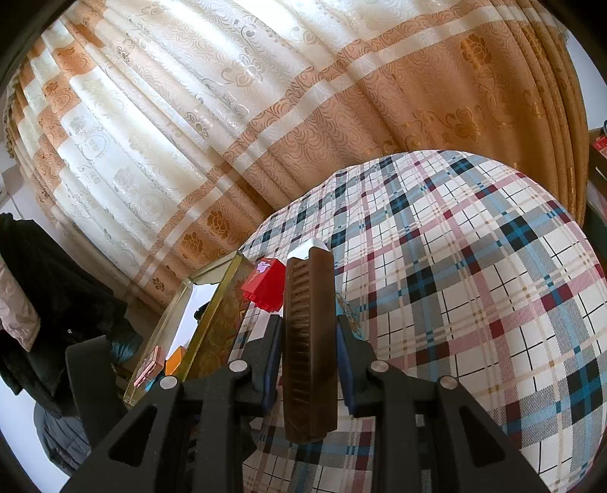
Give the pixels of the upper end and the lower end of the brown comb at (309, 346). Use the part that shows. (309, 247) and (310, 443)
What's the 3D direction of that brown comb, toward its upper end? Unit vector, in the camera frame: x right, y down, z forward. (0.00, -0.88, 0.48)
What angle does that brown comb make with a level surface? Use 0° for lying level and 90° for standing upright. 20°
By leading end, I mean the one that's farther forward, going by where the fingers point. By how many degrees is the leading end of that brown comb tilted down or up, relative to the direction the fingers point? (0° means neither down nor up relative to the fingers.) up by 50°
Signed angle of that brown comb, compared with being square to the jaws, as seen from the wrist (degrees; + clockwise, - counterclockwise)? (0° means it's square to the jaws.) 0
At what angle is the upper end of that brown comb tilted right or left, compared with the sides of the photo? 0°
